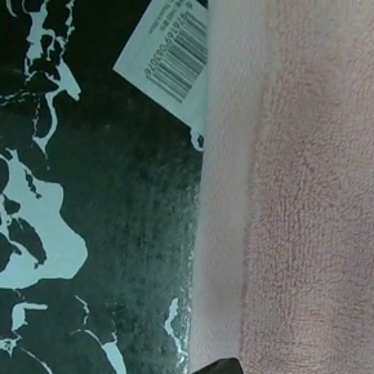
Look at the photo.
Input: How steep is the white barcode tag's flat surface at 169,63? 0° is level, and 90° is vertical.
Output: 0 deg.
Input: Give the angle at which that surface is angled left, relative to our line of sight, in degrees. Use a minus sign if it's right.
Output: 16
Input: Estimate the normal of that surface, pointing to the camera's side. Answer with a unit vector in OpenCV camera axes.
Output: [-0.26, 0.06, -0.96]
